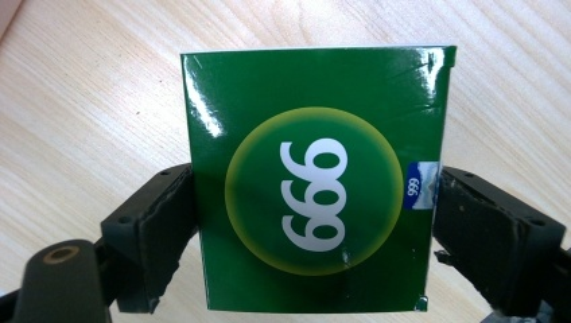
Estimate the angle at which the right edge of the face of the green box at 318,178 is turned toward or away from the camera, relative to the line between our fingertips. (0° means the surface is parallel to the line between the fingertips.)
3° toward the camera
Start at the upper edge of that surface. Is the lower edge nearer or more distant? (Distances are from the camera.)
more distant
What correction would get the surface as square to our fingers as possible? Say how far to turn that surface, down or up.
turn it 3° down
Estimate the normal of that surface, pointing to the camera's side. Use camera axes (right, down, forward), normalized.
(-0.05, 0.25, -0.97)
